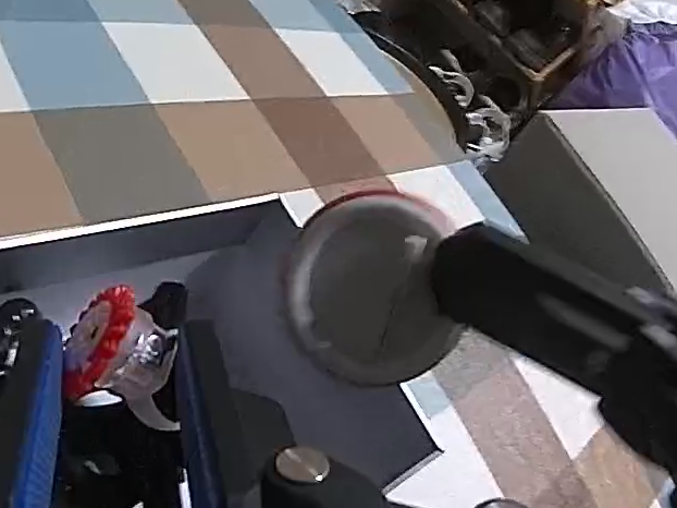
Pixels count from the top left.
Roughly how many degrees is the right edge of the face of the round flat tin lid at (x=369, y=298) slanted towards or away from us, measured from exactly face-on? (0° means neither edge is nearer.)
towards us by 5°
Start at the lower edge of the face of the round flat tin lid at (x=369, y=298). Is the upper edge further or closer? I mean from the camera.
closer
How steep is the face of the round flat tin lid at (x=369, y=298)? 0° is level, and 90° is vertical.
65°
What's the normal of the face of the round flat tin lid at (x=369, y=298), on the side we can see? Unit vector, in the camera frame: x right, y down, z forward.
(-0.13, 0.18, -0.97)
